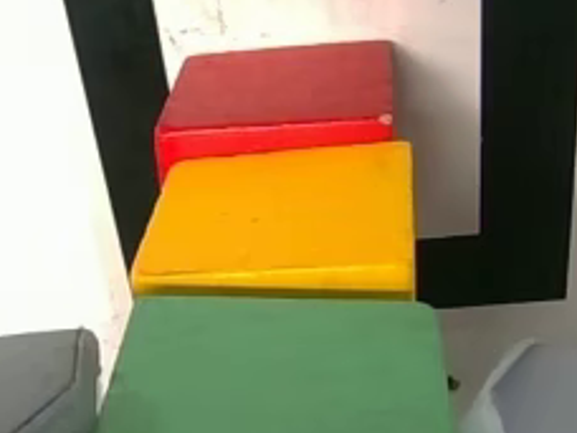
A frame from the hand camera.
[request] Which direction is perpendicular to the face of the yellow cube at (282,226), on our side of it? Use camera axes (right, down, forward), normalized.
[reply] x=-0.07, y=-0.88, z=-0.48
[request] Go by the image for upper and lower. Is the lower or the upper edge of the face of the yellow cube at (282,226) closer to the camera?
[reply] The lower edge.
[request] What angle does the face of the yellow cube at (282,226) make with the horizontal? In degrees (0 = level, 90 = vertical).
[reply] 88 deg.
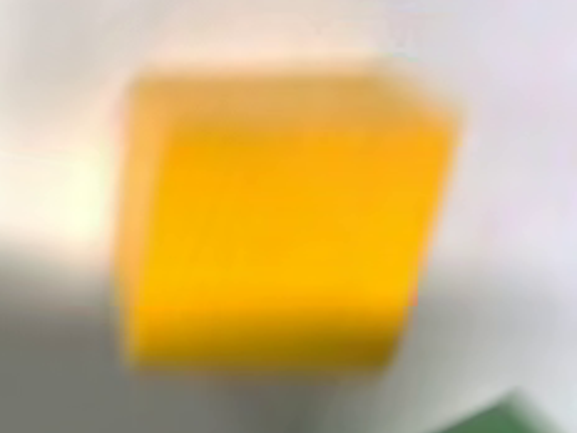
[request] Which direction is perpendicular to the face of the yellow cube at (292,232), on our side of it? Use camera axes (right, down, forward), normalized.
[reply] x=0.21, y=0.37, z=-0.90
